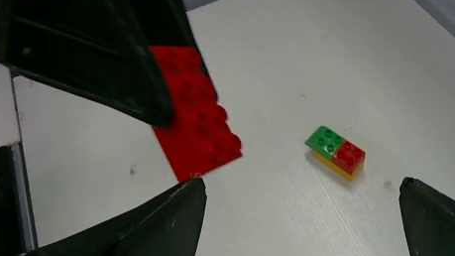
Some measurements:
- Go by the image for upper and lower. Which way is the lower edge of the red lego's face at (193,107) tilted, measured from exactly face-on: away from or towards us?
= towards us
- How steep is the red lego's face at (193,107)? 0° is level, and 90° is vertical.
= 50 degrees
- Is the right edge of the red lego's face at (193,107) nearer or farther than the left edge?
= farther
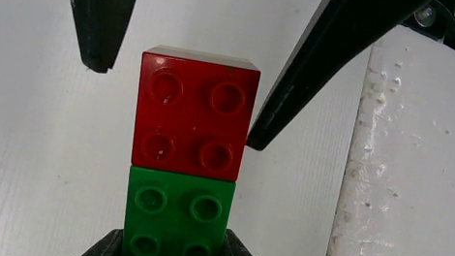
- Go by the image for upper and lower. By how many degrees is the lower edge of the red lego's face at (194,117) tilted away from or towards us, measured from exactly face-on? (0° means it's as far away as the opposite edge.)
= away from us by 8 degrees
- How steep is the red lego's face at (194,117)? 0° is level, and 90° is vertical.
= 27 degrees
